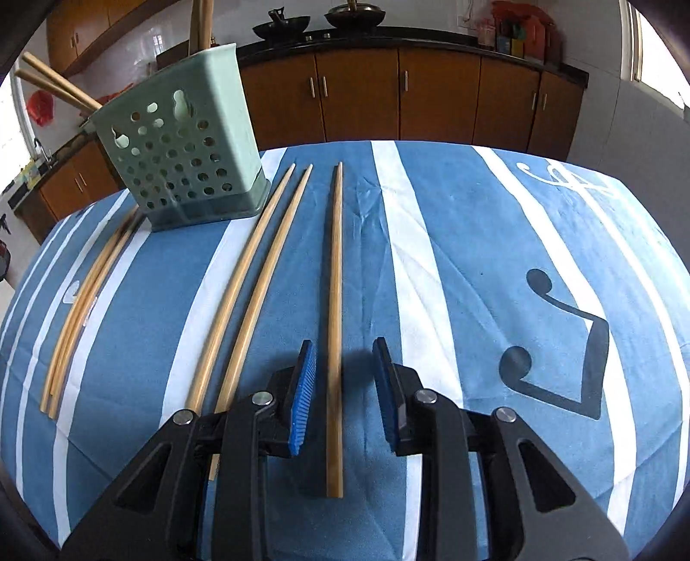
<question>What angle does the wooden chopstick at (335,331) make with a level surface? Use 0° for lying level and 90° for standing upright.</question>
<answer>1 degree</answer>
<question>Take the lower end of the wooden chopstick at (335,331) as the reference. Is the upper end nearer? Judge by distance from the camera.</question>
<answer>Nope</answer>
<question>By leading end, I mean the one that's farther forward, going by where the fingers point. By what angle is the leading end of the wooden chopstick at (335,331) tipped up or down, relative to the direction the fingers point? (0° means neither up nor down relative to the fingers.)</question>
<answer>37 degrees up</answer>
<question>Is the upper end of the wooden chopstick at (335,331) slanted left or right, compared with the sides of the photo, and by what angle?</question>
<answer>1 degree right</answer>
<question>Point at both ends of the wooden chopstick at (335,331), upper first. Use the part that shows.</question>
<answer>(338,161) and (334,497)</answer>
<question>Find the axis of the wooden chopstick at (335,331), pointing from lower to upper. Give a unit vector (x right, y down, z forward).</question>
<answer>x=-0.01, y=-0.79, z=0.62</answer>
